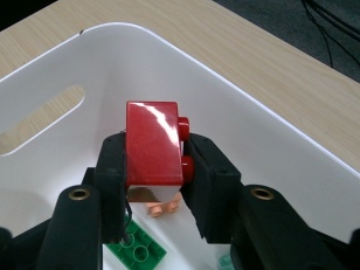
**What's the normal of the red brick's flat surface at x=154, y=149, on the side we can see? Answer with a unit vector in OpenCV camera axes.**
(0.17, -0.43, -0.89)

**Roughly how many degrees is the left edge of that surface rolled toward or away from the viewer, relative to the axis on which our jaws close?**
0°

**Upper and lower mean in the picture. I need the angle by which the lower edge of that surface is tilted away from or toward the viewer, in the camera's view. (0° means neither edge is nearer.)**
22° toward

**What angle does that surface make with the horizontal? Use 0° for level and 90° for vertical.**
5°

